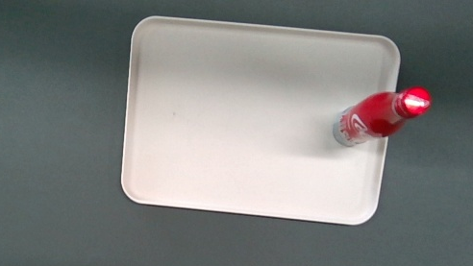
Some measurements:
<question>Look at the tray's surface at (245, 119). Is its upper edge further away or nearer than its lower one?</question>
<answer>Further away.</answer>
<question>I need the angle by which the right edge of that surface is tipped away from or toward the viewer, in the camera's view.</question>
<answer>6° away.</answer>
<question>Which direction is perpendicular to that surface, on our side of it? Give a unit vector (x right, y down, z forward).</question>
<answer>x=0.08, y=-0.12, z=-0.99</answer>
